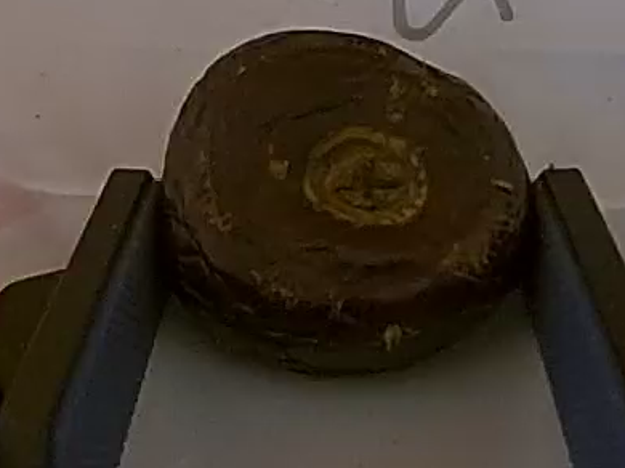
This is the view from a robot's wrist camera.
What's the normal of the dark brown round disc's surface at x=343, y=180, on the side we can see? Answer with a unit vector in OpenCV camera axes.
[-0.01, -0.43, -0.90]
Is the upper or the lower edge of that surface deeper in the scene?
Upper
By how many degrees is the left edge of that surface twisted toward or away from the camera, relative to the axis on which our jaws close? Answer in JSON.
{"direction": "toward", "degrees": 1}
